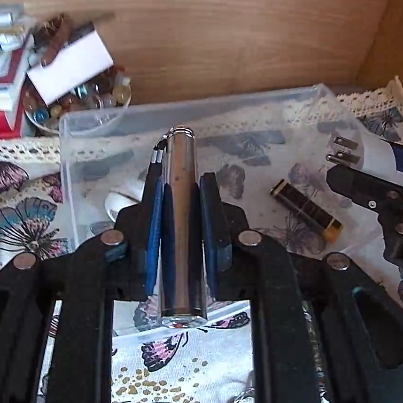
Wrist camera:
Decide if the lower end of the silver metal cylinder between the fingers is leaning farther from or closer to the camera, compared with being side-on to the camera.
Closer to the camera
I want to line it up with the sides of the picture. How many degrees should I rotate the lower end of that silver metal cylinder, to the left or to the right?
Turn it to the left by 2 degrees
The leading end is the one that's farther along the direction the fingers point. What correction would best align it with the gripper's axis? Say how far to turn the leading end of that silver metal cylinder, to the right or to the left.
Turn it to the right by 1 degree
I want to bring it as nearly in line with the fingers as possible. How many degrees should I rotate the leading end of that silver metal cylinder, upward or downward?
Turn it downward by 17 degrees
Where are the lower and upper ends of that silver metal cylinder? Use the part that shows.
(183, 327) and (178, 126)
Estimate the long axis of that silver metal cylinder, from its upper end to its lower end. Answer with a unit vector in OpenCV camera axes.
x=0.07, y=0.77, z=-0.63
